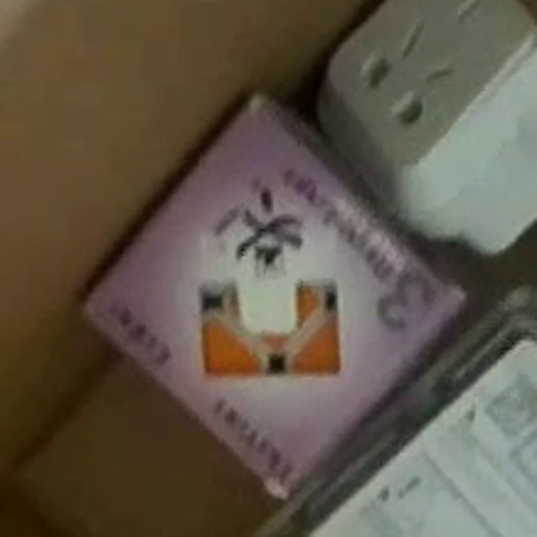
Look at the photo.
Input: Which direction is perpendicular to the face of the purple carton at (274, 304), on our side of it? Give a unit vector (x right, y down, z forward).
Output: [-0.20, 0.04, -0.98]
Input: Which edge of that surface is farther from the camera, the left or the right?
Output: left
